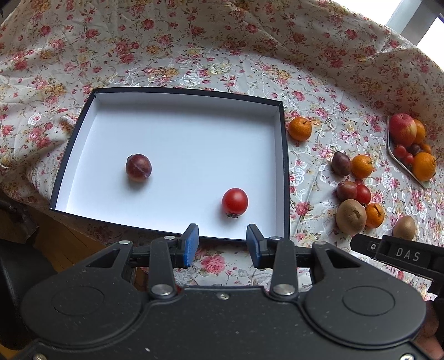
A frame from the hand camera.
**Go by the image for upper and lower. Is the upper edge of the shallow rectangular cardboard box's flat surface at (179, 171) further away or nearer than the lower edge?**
further away

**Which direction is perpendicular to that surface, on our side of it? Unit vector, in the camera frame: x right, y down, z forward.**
x=0.09, y=-0.33, z=-0.94

